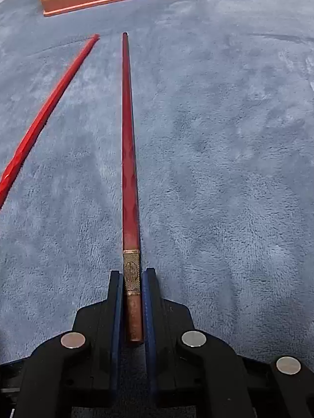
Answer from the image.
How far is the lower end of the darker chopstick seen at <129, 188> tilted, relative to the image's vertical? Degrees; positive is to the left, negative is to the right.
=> -2
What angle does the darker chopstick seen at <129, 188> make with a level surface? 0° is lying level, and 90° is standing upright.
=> 1 degree
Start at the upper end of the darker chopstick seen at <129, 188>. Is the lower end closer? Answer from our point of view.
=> yes
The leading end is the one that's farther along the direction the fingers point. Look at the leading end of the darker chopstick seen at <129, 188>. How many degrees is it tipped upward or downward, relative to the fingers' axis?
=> up by 43 degrees
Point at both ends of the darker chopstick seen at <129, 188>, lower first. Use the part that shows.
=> <134, 344> and <125, 32>
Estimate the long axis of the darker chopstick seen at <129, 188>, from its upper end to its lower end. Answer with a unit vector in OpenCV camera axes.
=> x=0.07, y=0.85, z=-0.53
